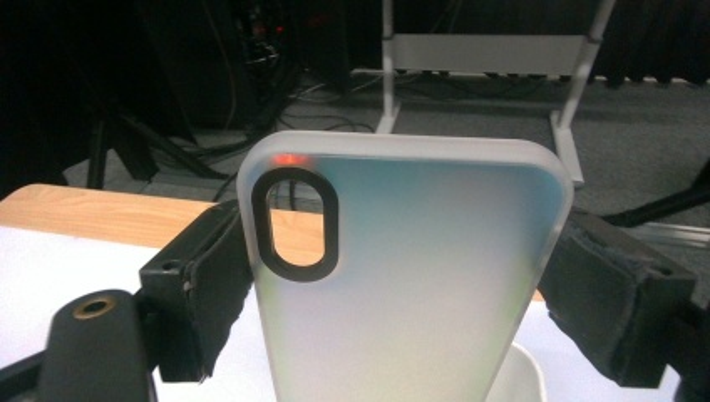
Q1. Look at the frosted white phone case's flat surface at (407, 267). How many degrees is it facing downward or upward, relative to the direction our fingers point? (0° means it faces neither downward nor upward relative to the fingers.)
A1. 12 deg downward

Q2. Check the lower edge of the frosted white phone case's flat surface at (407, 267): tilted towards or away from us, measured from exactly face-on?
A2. away from us

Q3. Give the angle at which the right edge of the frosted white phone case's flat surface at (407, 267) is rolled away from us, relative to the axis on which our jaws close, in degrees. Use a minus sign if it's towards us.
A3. -2

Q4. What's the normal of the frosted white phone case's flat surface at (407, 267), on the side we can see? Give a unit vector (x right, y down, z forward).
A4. [-0.03, 0.49, -0.87]

